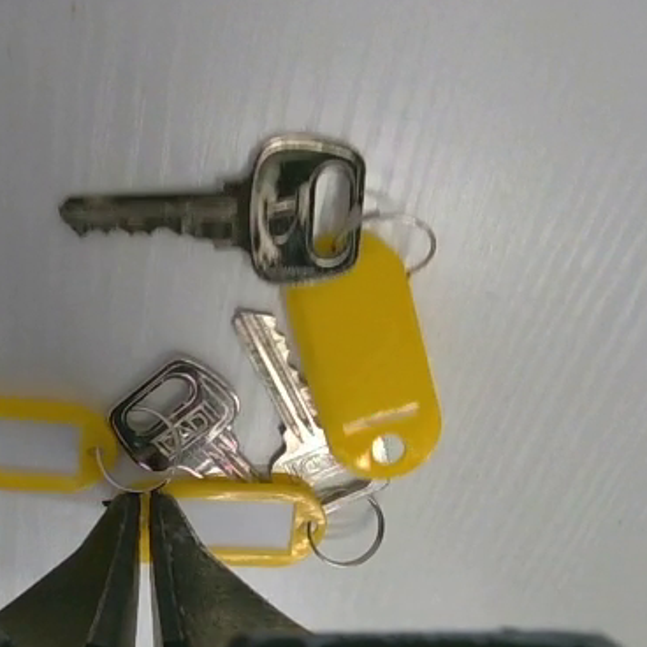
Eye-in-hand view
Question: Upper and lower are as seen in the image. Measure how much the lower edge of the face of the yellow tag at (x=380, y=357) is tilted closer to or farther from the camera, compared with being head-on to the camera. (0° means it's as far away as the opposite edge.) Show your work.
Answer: Normal (right, down, forward): (0.13, 0.20, -0.97)
Result: farther from the camera by 15°

